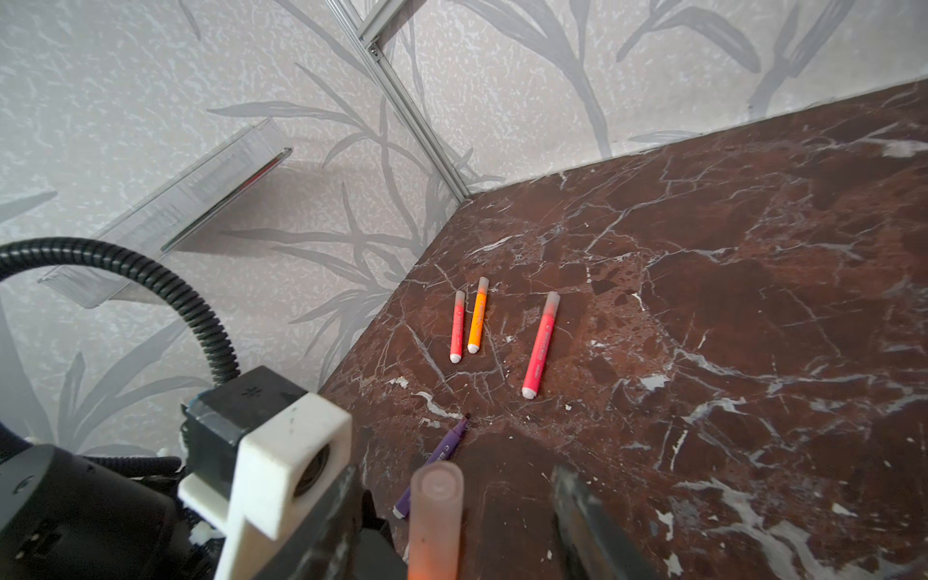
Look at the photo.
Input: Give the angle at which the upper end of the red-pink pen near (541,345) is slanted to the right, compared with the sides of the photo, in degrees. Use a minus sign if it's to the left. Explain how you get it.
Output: Ends: upper (555,292); lower (528,399)
Result: 14
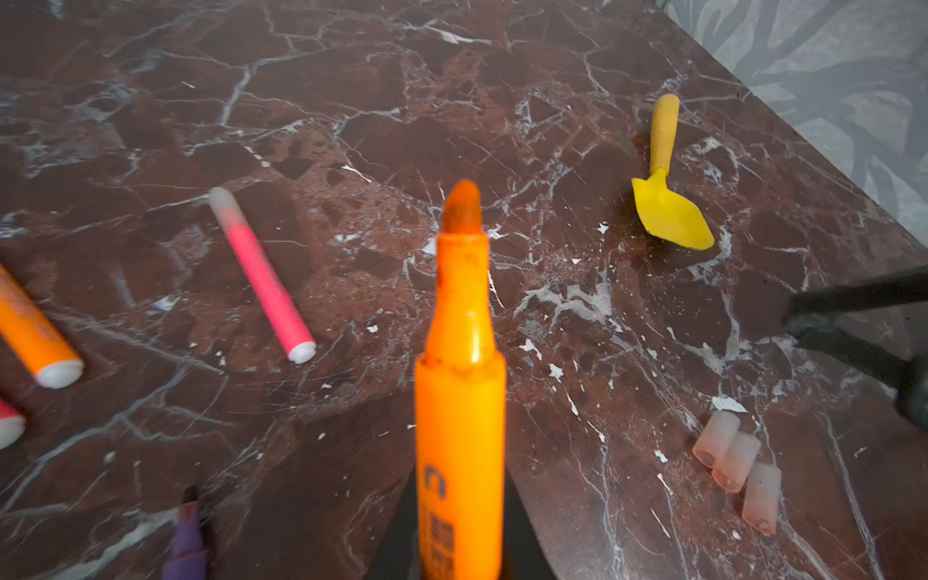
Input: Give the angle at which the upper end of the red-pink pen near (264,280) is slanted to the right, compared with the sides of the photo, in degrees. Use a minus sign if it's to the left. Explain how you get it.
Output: Ends: upper (214,187); lower (307,360)
Result: -28
